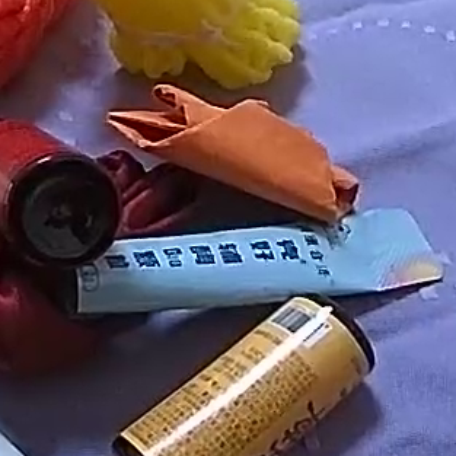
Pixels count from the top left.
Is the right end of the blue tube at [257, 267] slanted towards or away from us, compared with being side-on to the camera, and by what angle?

29 degrees away.

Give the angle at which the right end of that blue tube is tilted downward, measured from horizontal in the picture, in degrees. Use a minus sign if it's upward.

-6

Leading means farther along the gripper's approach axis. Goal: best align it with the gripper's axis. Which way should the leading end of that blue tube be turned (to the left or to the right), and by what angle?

Turn it 66 degrees left.

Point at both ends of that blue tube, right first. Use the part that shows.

[441, 244] and [72, 281]

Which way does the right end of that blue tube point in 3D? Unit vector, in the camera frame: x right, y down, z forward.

[0.89, -0.06, 0.44]

